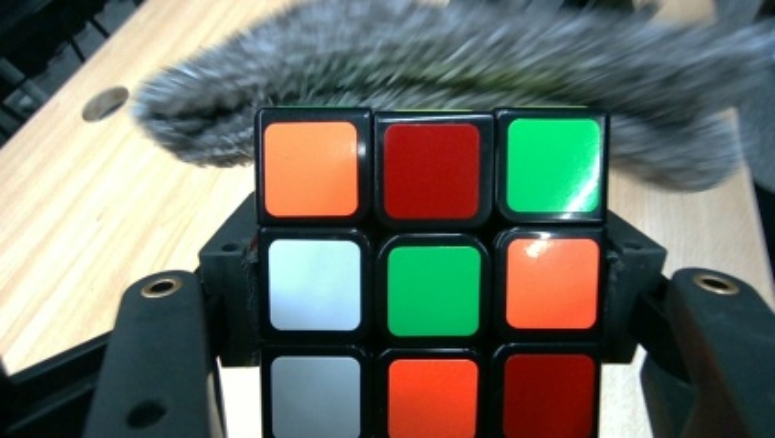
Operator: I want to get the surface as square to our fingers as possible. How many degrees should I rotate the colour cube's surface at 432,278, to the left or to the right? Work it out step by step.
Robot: Normal (right, down, forward): x=-0.01, y=0.08, z=-1.00
Fingers: x=0.00, y=-0.30, z=0.95
Result: 0 deg
